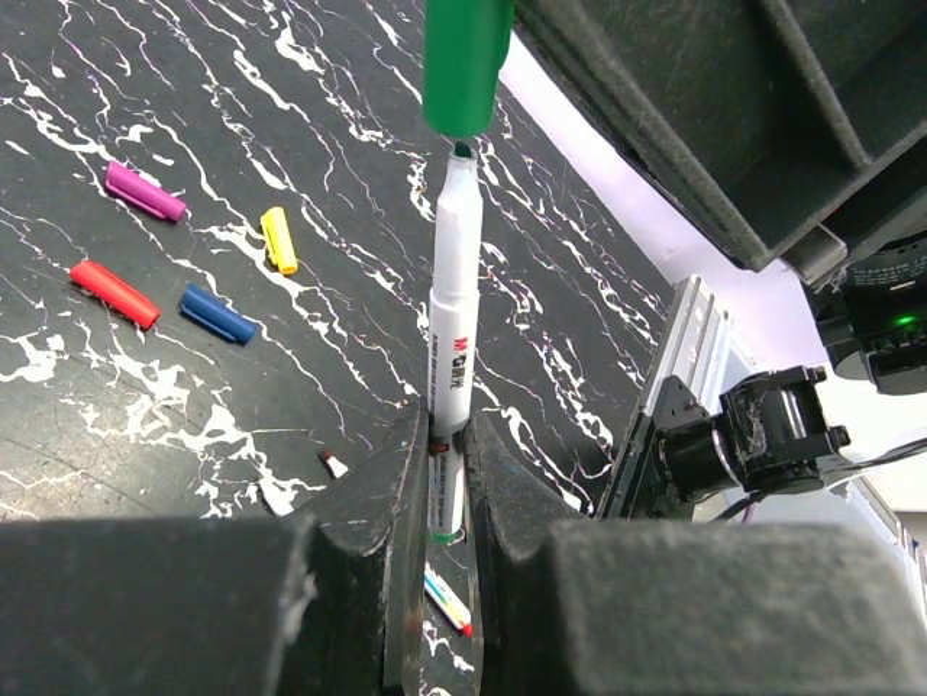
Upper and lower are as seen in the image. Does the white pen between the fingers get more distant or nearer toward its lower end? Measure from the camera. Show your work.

Ends: lower x=441, y=542; upper x=463, y=143
Axis, upper to lower (right, down, forward): (-0.05, 0.75, 0.66)
Result: More distant

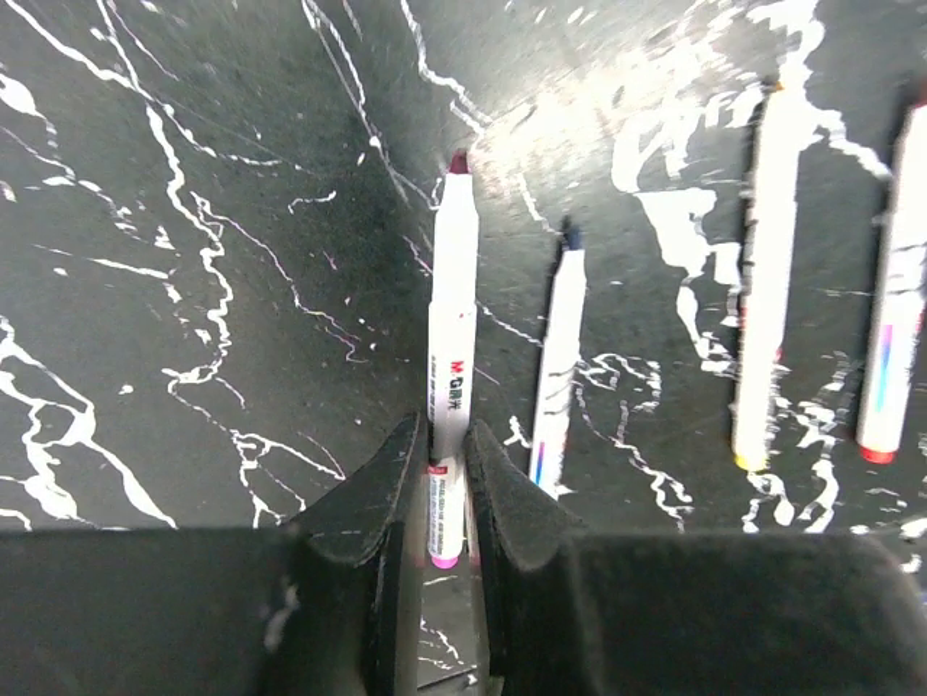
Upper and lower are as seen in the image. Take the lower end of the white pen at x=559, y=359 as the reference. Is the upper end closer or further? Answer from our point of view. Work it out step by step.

Ends: upper x=576, y=221; lower x=541, y=496
Axis, lower to upper (right, down, forward): (0.03, -0.87, -0.49)
Result: Closer

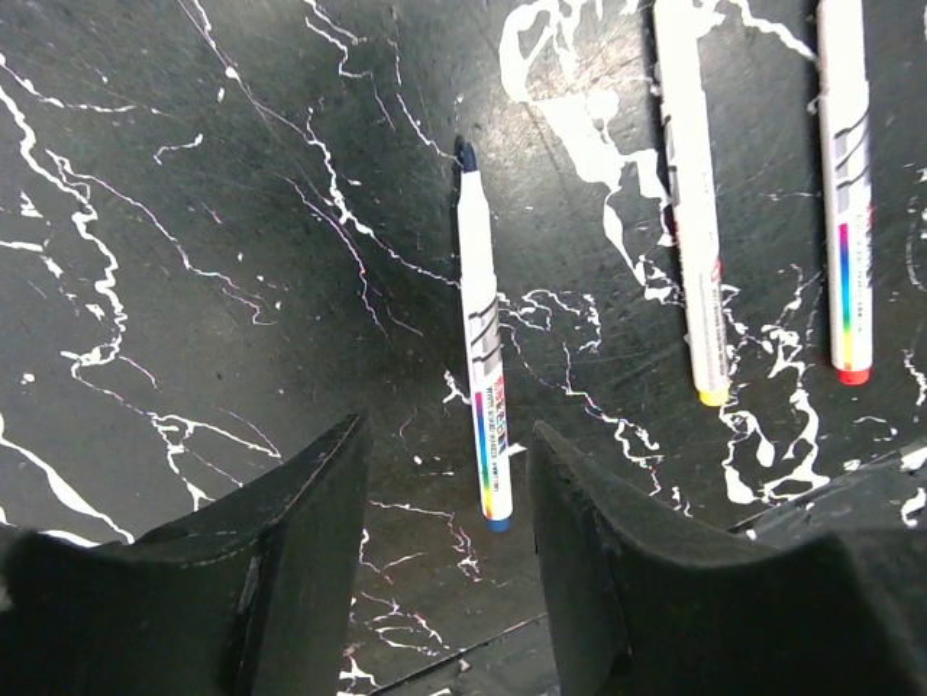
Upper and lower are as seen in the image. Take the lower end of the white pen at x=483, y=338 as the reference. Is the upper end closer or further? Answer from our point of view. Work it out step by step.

Ends: upper x=466, y=144; lower x=499, y=531
Axis, lower to upper (right, down, forward): (-0.09, -0.86, -0.50)
Result: Closer

